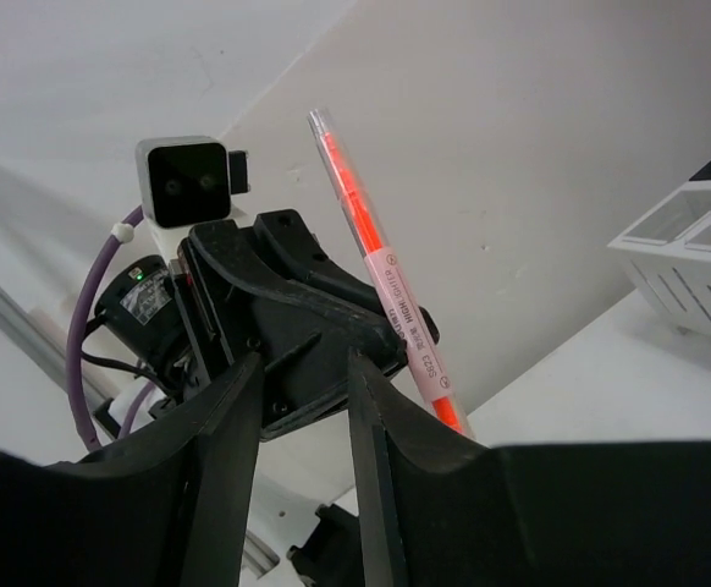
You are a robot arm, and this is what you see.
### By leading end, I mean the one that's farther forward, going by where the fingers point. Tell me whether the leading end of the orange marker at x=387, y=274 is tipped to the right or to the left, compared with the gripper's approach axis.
Left

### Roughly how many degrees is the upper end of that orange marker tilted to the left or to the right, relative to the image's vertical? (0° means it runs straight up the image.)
23 degrees left

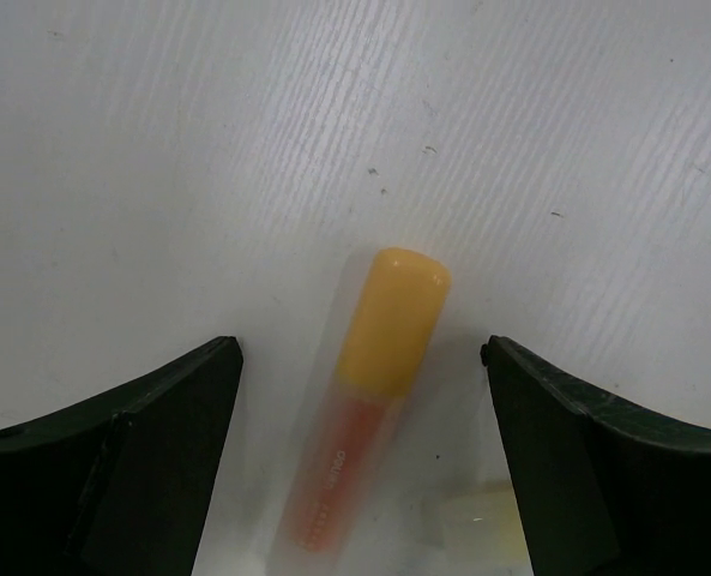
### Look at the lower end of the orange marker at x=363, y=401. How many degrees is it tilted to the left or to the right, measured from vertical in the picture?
21 degrees left

